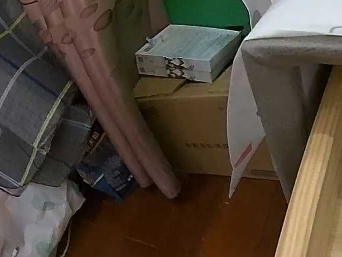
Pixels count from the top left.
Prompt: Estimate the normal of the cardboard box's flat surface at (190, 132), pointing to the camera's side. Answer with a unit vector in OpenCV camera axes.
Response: [-0.41, 0.73, -0.55]

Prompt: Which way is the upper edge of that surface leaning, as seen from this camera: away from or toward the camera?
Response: Toward the camera.

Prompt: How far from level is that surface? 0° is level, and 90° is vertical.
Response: 88°.

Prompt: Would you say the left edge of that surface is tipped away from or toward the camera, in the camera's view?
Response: Away from the camera.

